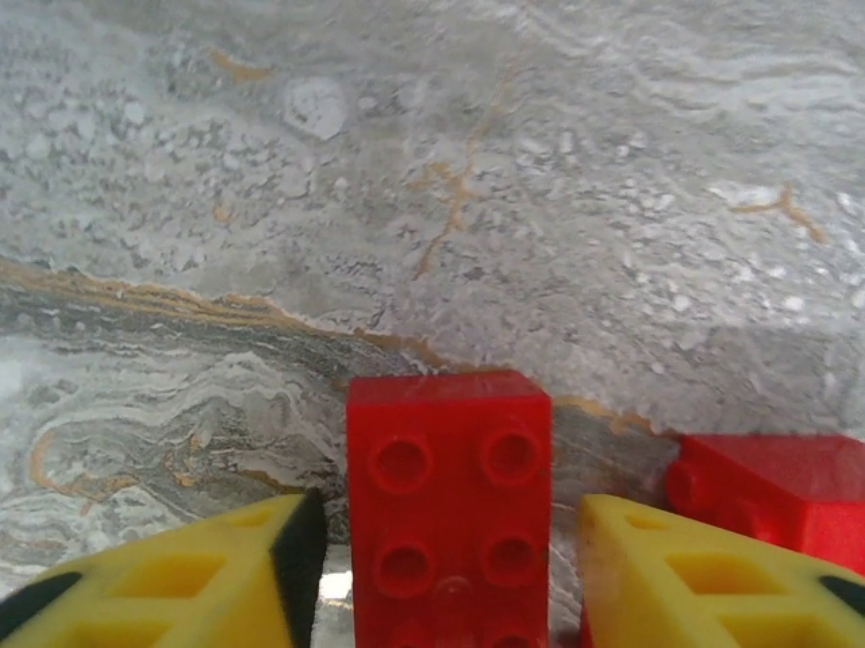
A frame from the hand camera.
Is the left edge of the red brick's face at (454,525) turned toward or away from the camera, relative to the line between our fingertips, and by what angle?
Toward the camera by 7°

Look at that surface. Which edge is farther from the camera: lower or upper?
The lower edge

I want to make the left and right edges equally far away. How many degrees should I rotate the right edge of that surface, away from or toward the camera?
Turn it toward the camera by 9°

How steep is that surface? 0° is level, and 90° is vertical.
1°

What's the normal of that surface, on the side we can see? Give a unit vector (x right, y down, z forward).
x=0.09, y=0.11, z=-0.99

